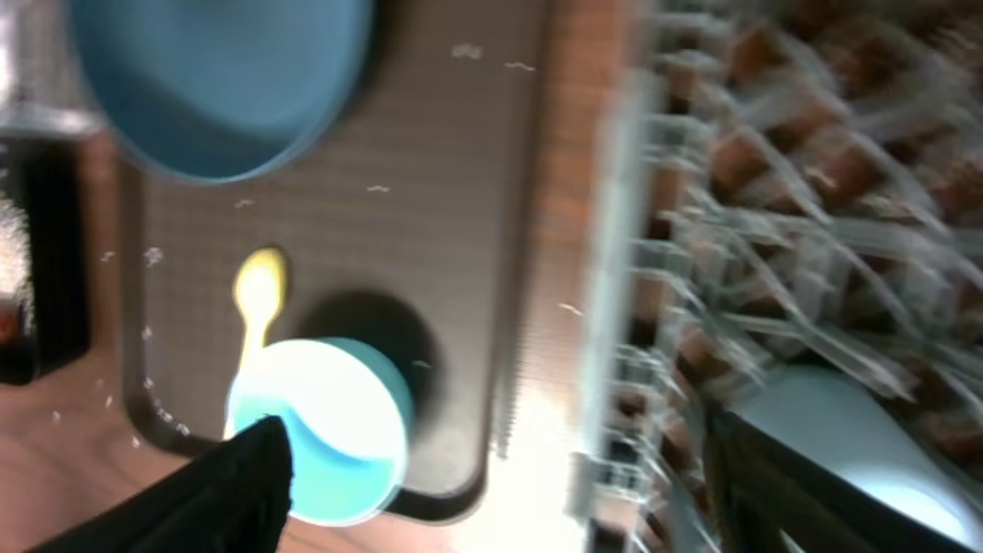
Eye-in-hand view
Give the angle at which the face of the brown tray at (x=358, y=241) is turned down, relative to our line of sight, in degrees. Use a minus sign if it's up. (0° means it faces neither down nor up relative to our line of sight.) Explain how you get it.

Normal (right, down, forward): x=-0.23, y=0.15, z=-0.96
Result: 6

